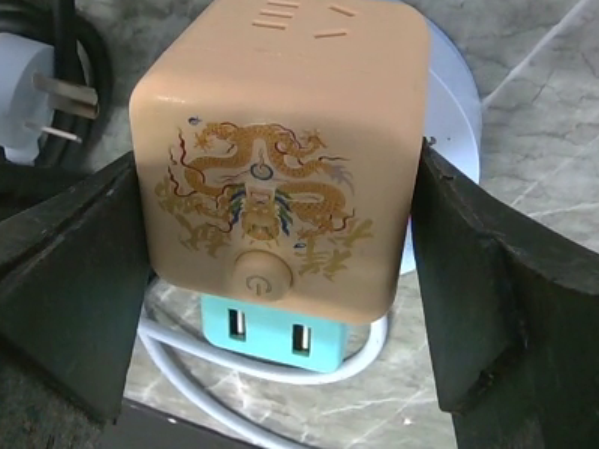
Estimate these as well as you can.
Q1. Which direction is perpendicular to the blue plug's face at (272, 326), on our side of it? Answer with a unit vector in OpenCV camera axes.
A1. [-0.17, 0.75, -0.64]

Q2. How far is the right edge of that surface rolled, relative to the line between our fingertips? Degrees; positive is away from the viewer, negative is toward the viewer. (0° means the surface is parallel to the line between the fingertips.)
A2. -9

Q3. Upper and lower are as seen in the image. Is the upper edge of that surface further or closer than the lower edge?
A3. Closer

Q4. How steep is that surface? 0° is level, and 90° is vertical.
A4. 8 deg

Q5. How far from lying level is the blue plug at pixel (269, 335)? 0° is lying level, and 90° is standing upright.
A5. 4 deg

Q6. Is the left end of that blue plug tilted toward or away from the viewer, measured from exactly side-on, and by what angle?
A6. Away by 5 deg

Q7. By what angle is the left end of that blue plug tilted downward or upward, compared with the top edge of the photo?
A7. Up by 14 deg

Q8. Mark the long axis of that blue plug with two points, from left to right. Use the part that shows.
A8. (196, 316) and (344, 353)

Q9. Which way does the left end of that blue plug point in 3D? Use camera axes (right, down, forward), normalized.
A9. [-0.97, -0.22, 0.08]

